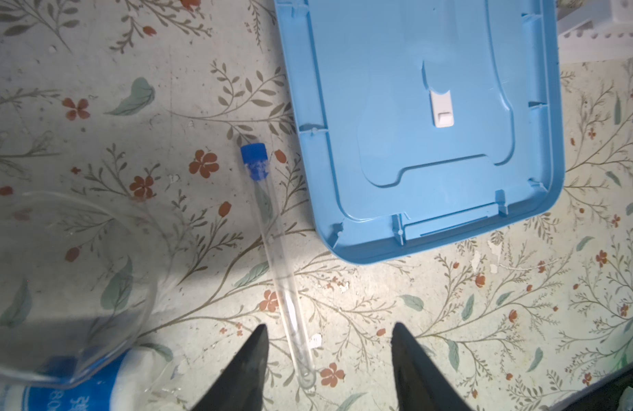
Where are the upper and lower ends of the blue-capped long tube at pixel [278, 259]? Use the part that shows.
[249, 143] and [310, 393]
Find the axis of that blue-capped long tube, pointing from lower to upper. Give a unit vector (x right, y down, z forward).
[-0.22, -0.97, -0.12]
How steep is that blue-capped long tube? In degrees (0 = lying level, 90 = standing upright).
2°
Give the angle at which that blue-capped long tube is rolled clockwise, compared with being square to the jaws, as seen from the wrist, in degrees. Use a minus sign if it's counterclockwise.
-13
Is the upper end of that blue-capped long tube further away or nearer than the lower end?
Nearer
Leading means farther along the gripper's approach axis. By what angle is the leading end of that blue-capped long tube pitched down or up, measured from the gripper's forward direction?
71° up
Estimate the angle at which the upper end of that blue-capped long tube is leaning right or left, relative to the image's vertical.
14° left
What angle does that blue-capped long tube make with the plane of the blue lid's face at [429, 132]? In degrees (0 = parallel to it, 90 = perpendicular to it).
2°
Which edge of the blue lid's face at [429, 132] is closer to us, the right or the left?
Left
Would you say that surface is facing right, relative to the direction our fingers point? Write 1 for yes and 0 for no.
1
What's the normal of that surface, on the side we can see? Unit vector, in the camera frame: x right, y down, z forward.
[0.23, 0.04, -0.97]
